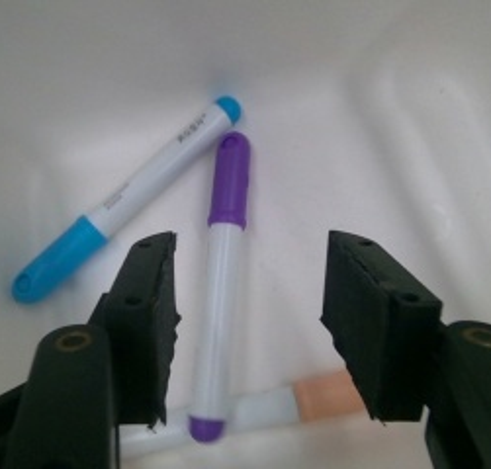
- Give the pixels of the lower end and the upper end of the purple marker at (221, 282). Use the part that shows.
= (205, 443) and (235, 133)
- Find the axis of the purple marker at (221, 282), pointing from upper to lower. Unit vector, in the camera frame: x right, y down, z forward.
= (-0.09, 0.98, -0.17)
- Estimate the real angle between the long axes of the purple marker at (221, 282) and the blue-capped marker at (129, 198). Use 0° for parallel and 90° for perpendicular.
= 39 deg
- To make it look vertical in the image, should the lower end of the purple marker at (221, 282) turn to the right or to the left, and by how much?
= turn it 5 deg right
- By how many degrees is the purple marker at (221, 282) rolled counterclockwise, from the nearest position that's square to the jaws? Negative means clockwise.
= -6
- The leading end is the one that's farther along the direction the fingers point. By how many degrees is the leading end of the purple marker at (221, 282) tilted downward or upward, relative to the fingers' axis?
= 63 deg up
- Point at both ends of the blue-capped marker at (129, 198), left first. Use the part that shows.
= (16, 300) and (237, 102)
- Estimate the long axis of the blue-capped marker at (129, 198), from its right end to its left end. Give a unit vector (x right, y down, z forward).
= (-0.69, 0.68, -0.26)
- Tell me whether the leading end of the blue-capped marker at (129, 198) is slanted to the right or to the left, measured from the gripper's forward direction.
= right
